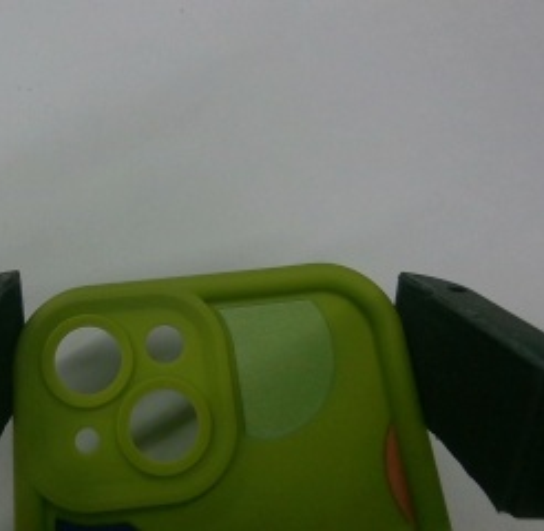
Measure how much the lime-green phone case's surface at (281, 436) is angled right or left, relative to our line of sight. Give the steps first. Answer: Normal (right, down, forward): (0.19, -0.25, -0.95)
Result: Right by 12 degrees
